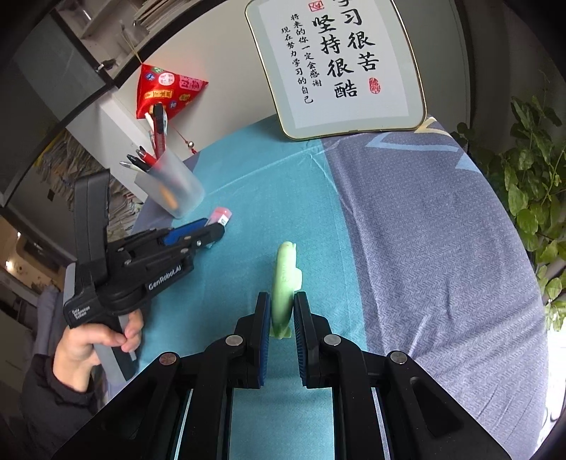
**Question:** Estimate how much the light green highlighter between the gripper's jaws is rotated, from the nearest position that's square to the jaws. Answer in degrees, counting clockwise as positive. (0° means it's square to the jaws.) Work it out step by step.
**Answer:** Ends: upper (x=289, y=241); lower (x=278, y=338)
Axis, lower to upper (right, down, forward): [0.11, -0.87, 0.48]
Fingers: [-0.01, -0.20, 0.98]
Result: 9

